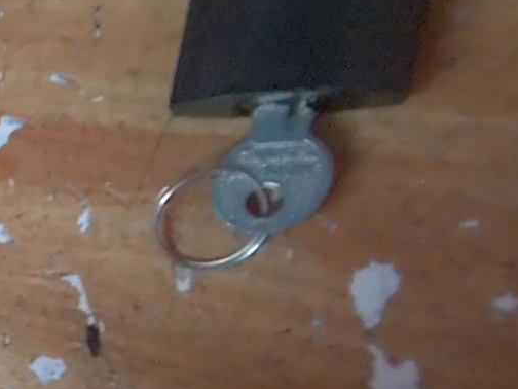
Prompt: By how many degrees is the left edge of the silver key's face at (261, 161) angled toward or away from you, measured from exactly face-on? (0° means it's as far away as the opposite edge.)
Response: Away from me by 5 degrees.

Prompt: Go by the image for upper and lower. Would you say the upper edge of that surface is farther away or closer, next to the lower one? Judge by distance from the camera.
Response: Farther away.

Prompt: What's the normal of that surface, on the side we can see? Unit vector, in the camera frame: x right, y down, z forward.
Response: (-0.08, -0.11, -0.99)

